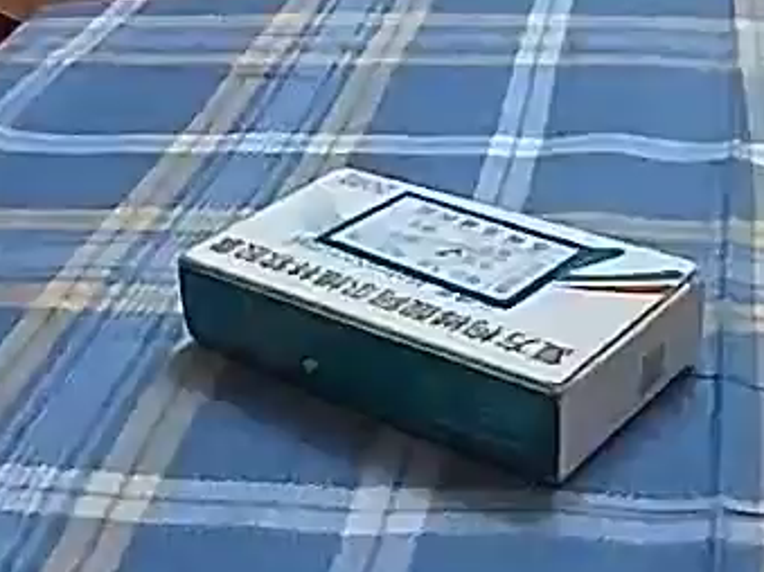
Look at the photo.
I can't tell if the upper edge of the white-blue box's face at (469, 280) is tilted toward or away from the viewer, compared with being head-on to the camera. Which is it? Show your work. Normal (right, down, forward): (-0.08, -0.87, -0.48)
Result: away from the viewer
